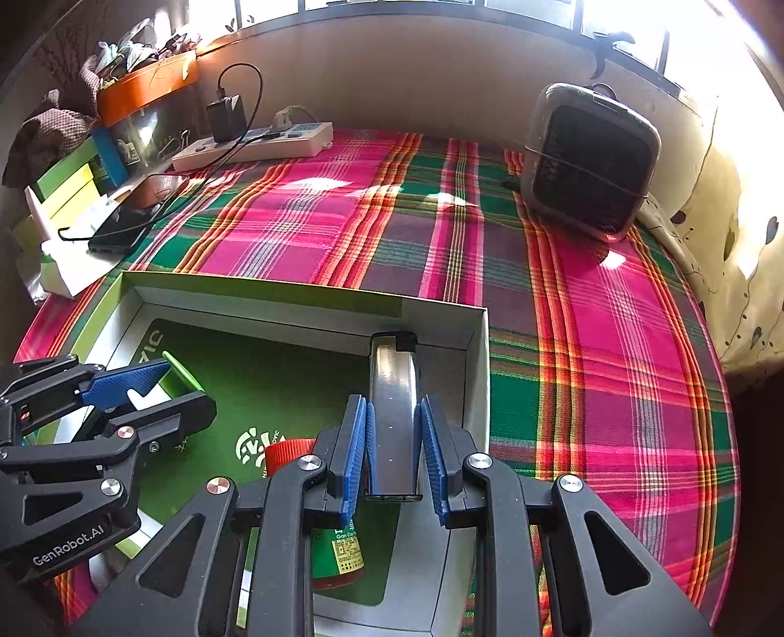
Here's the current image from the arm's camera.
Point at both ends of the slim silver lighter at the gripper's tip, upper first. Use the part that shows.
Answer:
x=394, y=330 and x=391, y=501
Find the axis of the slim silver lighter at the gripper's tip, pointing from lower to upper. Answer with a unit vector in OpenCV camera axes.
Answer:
[0.01, -0.84, 0.55]
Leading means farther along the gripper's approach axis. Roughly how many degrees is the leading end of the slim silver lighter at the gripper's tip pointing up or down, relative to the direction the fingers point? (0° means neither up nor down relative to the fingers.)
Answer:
44 degrees up
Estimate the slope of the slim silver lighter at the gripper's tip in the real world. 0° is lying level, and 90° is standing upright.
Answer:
4 degrees
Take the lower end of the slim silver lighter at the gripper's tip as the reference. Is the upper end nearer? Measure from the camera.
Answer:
no
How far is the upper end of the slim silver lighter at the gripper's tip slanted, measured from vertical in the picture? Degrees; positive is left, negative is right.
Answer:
-1
